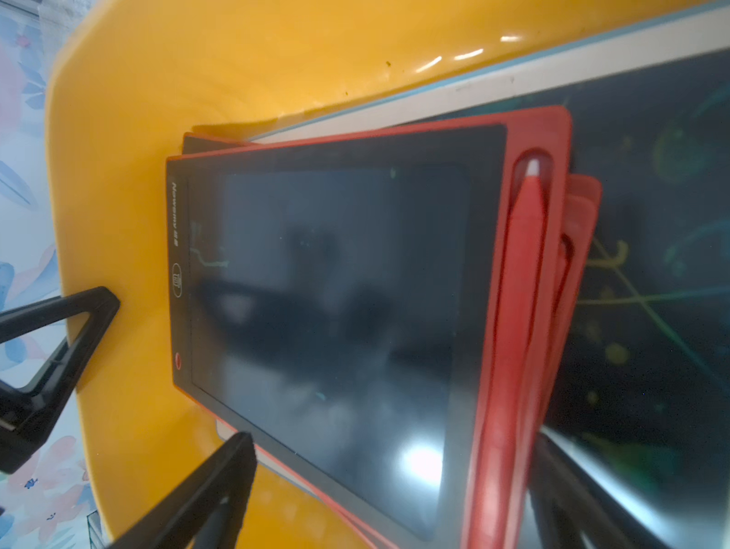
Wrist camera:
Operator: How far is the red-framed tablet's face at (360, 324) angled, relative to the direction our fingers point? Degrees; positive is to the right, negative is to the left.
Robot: -33
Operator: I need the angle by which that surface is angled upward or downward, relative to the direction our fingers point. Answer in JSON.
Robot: {"direction": "up", "degrees": 20}
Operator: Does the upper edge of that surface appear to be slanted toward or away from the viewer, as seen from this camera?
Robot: Toward
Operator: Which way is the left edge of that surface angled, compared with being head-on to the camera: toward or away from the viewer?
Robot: Away
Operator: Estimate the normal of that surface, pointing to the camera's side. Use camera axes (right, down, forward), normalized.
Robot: (-0.61, 0.09, -0.79)
